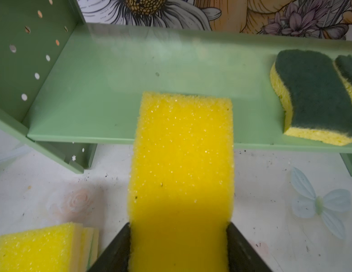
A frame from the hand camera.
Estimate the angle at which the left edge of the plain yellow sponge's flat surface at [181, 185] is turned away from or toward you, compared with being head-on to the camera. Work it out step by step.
Normal (right, down, forward): (-0.04, -0.35, -0.93)
Result: 0°.
